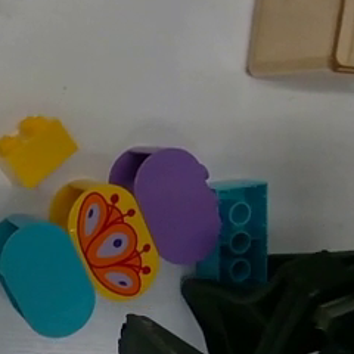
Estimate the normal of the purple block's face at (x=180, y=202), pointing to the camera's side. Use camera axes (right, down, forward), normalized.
(0.51, 0.08, -0.85)

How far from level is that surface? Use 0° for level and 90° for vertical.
1°

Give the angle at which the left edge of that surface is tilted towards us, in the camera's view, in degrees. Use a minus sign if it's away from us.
31

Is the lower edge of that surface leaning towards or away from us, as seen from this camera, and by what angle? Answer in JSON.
{"direction": "away", "degrees": 8}

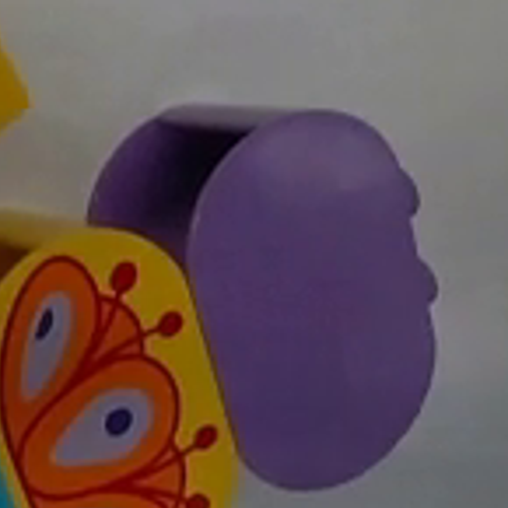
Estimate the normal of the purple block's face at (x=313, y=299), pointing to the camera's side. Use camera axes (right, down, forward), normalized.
(0.58, 0.14, -0.80)

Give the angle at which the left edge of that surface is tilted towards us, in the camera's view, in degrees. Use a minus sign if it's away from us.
38

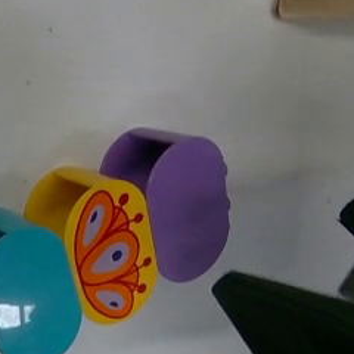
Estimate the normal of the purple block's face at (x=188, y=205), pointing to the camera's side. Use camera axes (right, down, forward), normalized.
(0.68, 0.21, -0.70)

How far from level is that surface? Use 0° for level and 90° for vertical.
1°

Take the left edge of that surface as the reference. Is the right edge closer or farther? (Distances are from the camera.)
farther

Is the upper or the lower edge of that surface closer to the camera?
the upper edge

